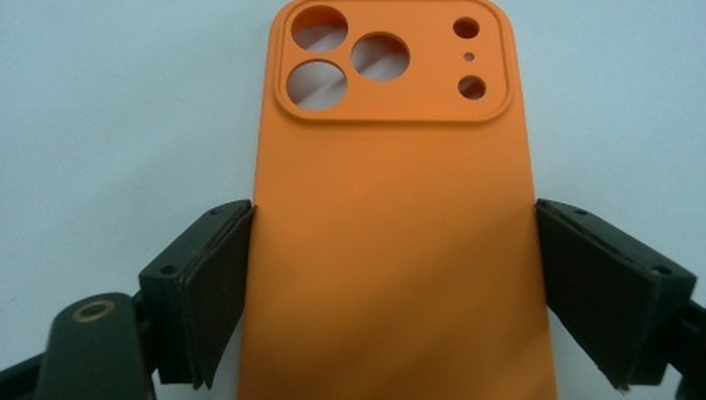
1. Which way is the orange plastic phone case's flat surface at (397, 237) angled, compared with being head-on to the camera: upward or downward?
Up
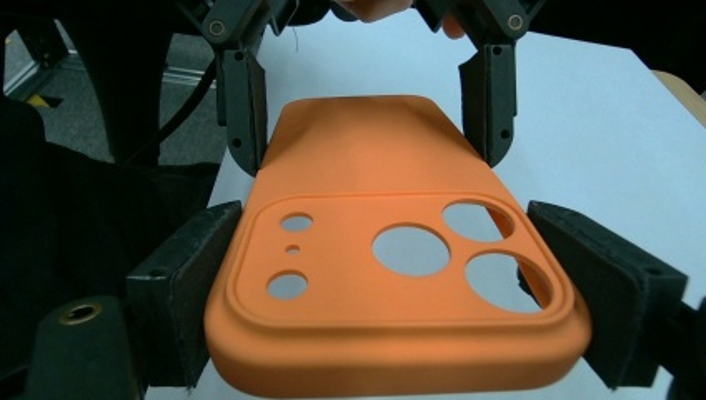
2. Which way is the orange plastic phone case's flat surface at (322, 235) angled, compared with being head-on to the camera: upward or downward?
Up
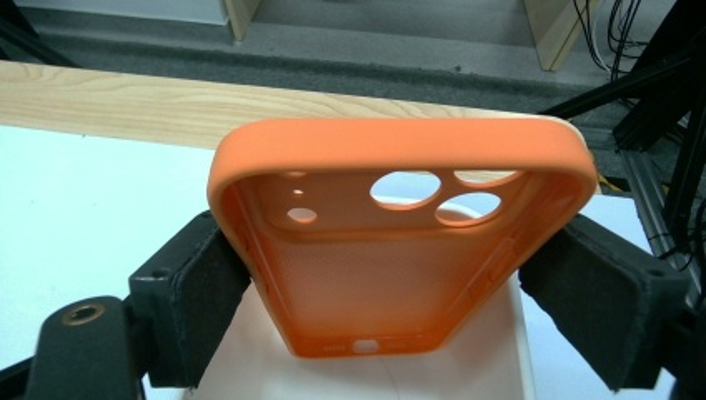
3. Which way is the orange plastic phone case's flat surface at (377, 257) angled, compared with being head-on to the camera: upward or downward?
Down
